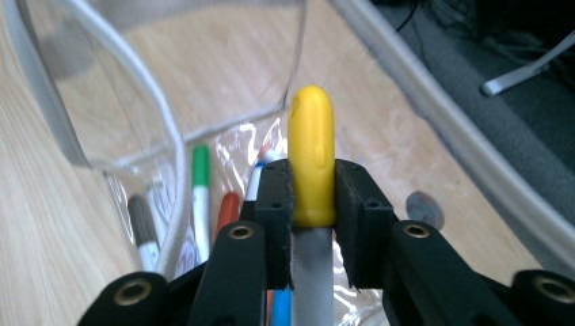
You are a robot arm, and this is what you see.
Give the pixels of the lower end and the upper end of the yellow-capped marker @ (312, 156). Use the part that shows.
(312, 226) and (312, 86)
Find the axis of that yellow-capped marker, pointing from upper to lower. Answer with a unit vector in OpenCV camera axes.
x=-0.02, y=0.97, z=-0.25
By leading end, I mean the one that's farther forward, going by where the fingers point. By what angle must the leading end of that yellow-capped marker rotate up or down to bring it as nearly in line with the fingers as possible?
Turn it down by 59°
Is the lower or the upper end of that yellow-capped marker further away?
Upper
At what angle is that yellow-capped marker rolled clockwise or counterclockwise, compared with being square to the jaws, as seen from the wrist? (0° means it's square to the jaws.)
Clockwise by 1°
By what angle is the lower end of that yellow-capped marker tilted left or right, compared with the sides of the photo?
0°
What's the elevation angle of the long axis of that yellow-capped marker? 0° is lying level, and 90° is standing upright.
10°
